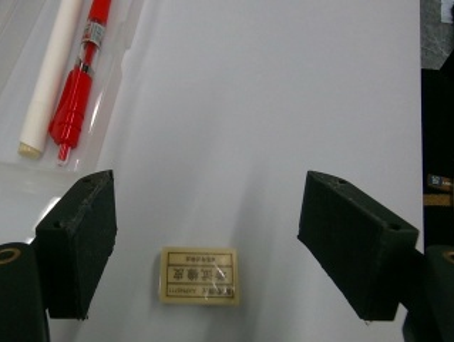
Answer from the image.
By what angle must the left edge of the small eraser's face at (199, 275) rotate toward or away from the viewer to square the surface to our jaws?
Turn it toward the viewer by 4°.
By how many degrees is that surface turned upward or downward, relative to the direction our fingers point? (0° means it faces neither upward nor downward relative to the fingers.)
Up by 36°.
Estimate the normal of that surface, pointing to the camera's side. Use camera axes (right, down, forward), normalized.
(0.06, -0.32, -0.94)
